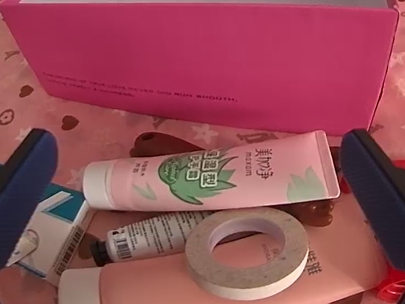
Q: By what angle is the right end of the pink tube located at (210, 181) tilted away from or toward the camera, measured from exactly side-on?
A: 10 degrees toward.
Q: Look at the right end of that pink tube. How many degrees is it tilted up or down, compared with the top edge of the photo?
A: 6 degrees up.
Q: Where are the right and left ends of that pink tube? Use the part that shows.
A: (335, 161) and (83, 188)
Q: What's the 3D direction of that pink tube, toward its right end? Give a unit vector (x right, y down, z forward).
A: (0.98, -0.12, -0.17)
